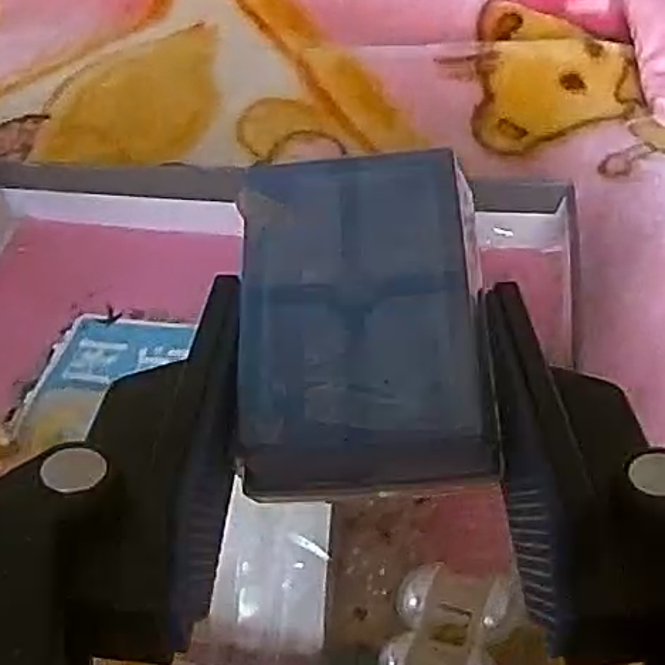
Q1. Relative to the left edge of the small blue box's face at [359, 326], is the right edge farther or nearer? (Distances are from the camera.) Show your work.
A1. Normal (right, down, forward): (-0.22, -0.30, -0.93)
Result: Nearer.

